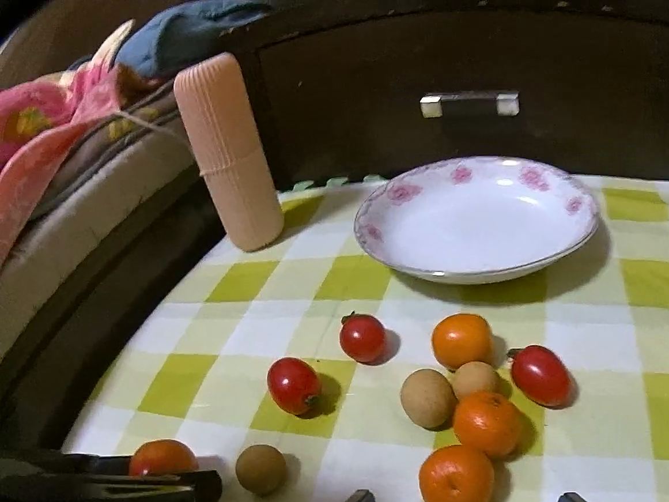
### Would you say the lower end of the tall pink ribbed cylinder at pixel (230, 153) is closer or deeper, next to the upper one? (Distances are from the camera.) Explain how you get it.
Ends: lower (261, 247); upper (205, 60)
Axis, upper to lower (right, down, forward): [0.24, 0.83, 0.50]
Result: deeper

